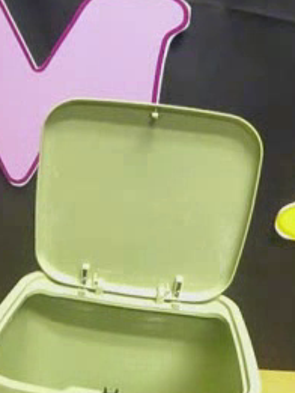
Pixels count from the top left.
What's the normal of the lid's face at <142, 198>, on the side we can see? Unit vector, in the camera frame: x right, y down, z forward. x=-0.04, y=0.30, z=-0.95
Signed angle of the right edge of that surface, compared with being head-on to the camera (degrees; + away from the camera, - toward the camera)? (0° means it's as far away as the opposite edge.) -3
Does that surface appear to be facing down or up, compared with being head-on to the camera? down
